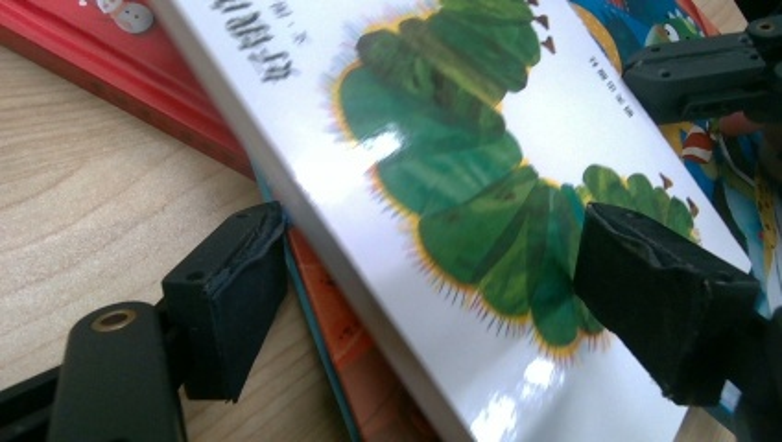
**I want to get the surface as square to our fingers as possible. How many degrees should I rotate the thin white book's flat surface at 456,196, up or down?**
Turn it down by 35 degrees.

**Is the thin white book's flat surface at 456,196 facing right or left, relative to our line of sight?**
Right.

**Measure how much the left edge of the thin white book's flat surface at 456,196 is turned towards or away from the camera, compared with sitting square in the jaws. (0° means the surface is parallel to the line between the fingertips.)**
Towards the camera by 24 degrees.

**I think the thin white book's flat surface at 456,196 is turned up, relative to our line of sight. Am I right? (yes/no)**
Yes.

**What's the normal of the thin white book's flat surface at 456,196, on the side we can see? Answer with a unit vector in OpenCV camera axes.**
x=0.40, y=-0.27, z=-0.87

